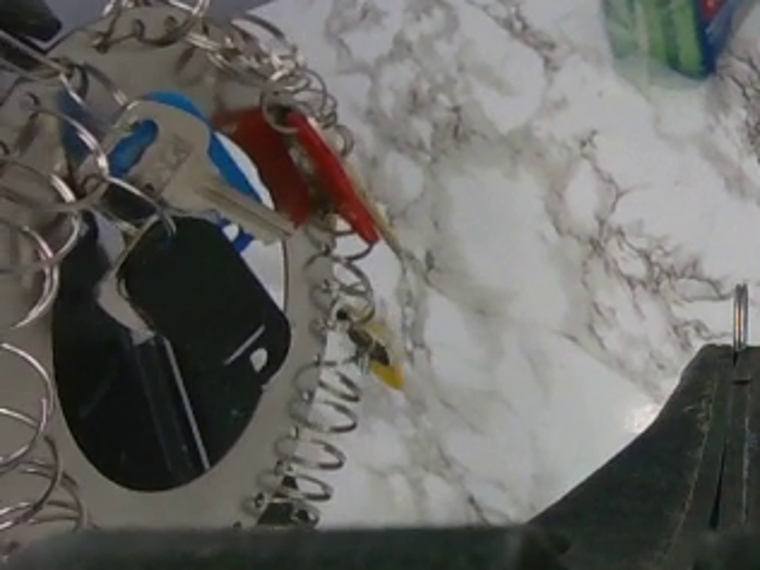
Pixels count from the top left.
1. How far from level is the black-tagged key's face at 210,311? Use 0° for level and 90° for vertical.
72°
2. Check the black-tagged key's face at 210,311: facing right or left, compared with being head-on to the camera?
right
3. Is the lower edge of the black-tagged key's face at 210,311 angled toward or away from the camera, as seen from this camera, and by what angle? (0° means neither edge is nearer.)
2° toward the camera
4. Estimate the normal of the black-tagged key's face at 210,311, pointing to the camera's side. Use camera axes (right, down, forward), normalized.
[0.71, -0.05, -0.70]
